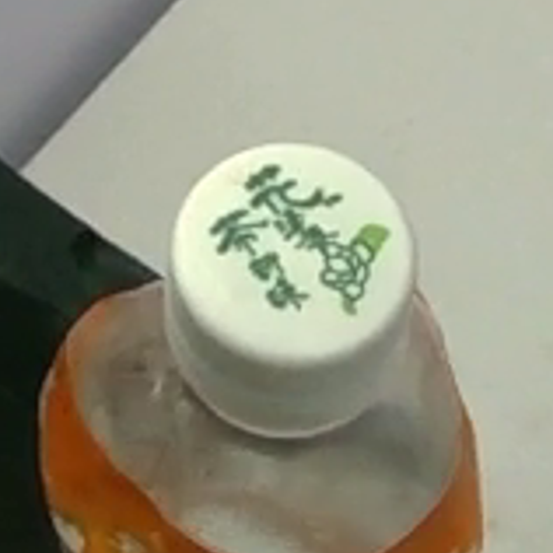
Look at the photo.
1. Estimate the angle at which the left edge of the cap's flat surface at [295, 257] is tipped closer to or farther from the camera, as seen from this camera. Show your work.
Normal (right, down, forward): (-0.01, -0.39, -0.92)
Result: 0 deg.
